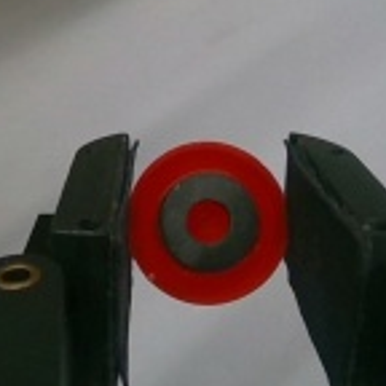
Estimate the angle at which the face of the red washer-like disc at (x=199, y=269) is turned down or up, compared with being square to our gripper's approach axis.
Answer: Up by 21°
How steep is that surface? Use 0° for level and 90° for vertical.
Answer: 31°
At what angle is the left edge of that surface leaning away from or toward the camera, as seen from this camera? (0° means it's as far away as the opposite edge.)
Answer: Toward by 3°
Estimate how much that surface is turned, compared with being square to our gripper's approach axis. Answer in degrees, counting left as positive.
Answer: 2
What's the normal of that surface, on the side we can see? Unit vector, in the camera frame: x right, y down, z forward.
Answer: (0.04, 0.01, -1.00)
